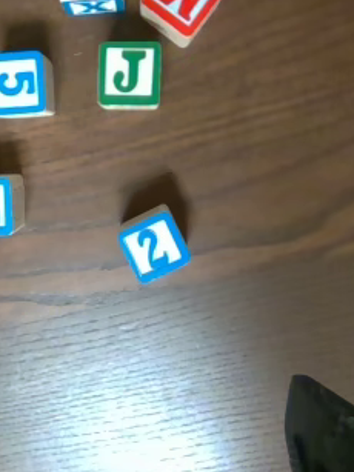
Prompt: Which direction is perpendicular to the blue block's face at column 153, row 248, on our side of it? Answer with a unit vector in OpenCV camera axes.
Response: (0.04, 0.18, -0.98)

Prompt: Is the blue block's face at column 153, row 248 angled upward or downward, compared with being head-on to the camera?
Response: down

